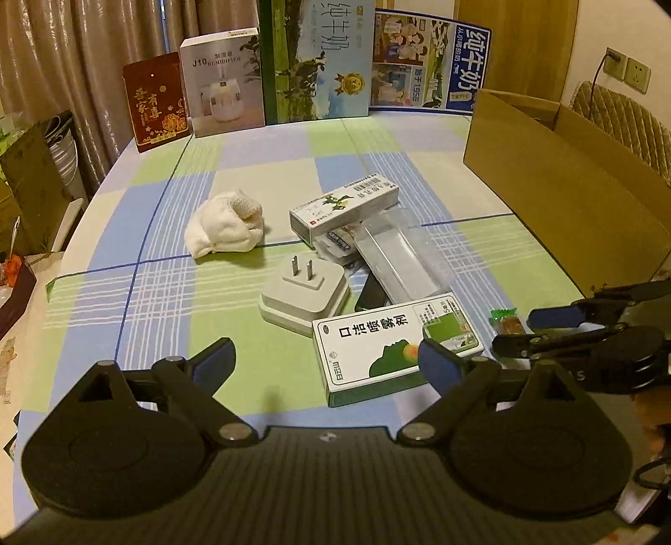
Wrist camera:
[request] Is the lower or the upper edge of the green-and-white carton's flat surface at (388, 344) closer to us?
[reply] the lower edge
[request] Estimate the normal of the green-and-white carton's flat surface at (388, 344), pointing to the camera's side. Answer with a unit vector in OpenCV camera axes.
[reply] (0.02, -0.68, -0.73)
